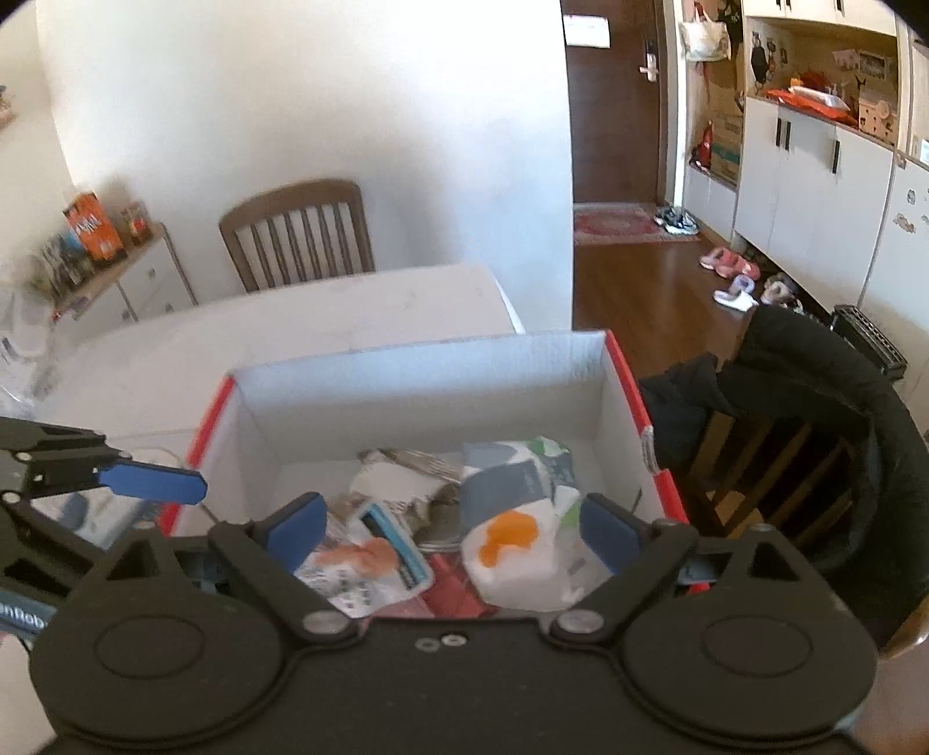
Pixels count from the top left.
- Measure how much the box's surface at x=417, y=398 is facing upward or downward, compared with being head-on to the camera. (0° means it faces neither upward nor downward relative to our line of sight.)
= 41 deg down.
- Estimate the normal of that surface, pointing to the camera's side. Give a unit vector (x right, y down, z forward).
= (0.01, 0.62, -0.78)
